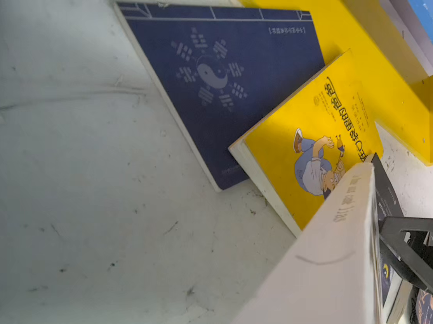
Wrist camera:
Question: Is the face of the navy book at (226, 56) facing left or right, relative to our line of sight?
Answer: right

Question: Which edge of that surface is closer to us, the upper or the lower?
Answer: the lower edge

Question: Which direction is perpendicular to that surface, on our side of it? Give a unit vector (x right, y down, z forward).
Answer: [0.37, -0.18, -0.91]

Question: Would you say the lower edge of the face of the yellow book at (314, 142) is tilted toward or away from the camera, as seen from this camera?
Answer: toward the camera

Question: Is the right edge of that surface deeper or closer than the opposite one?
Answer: deeper

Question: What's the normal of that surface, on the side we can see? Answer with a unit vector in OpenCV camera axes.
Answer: [0.52, -0.11, -0.85]

